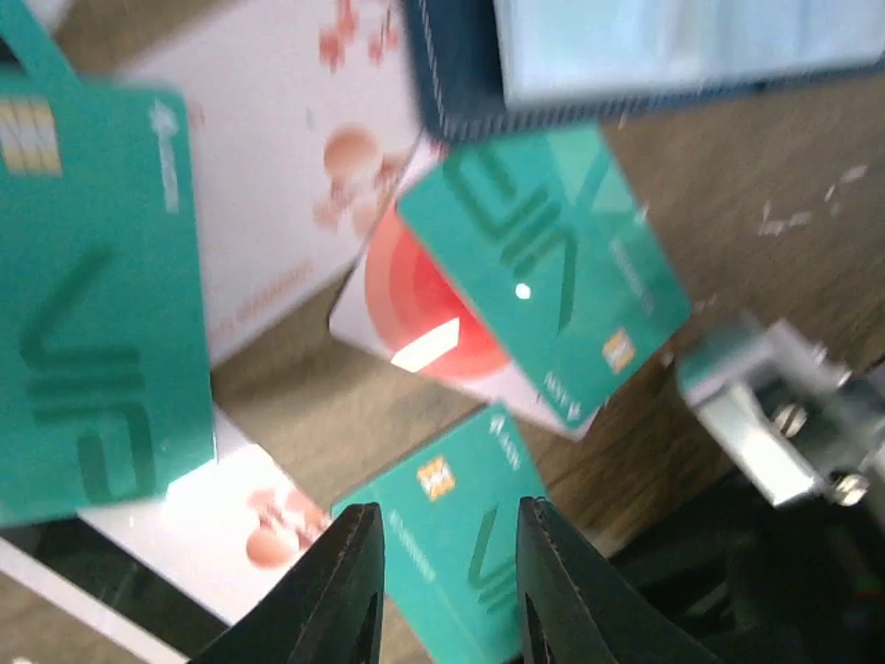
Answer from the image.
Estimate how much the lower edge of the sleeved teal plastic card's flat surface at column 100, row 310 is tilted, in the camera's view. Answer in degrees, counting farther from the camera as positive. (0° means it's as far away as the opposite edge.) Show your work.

Normal (right, down, forward): [0.37, 0.25, -0.90]
Result: 13

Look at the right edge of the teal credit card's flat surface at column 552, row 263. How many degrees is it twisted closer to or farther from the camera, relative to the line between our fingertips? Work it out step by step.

Normal (right, down, forward): [0.37, 0.25, -0.90]
Line between the fingertips: [1.00, -0.01, -0.02]
Result: Farther by 22°.

